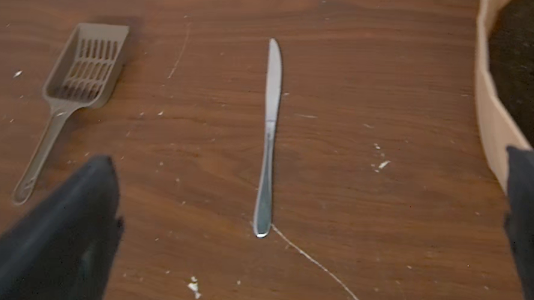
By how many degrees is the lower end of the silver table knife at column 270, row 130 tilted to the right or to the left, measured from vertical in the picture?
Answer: 4° to the left
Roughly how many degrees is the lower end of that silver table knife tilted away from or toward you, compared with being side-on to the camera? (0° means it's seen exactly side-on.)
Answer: 18° toward me
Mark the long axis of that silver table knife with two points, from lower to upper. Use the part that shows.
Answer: column 262, row 237 and column 276, row 38
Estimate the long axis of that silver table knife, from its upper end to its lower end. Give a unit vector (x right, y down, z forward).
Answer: (-0.08, 0.96, -0.26)
